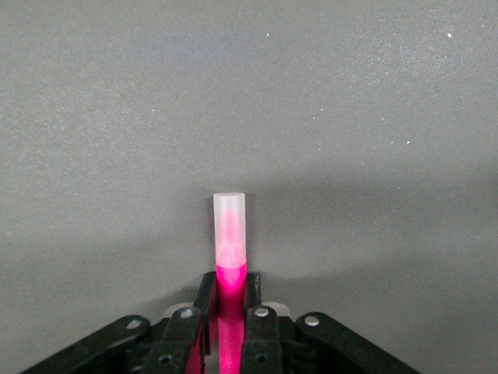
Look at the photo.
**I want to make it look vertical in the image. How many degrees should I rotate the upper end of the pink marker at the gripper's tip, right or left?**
0°

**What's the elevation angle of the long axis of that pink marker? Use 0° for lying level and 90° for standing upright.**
6°

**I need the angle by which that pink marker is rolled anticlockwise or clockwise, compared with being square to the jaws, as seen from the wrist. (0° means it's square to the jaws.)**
1° clockwise

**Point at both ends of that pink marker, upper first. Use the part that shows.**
(230, 193) and (230, 373)

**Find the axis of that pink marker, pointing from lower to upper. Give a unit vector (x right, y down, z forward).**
x=0.00, y=-1.00, z=0.01

